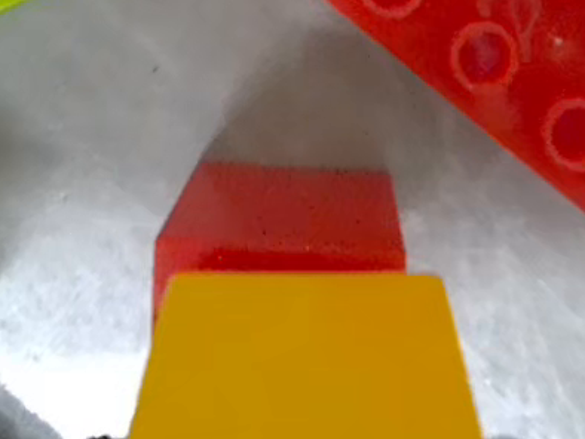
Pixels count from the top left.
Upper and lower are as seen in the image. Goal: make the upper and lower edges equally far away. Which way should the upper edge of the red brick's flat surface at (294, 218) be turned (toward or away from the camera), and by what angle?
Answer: turn it toward the camera by 69°
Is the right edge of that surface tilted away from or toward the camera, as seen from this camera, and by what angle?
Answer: away by 6°
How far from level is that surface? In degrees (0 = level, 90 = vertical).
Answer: 85°
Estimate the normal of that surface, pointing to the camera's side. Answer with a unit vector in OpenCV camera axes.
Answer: (0.04, -0.93, -0.36)
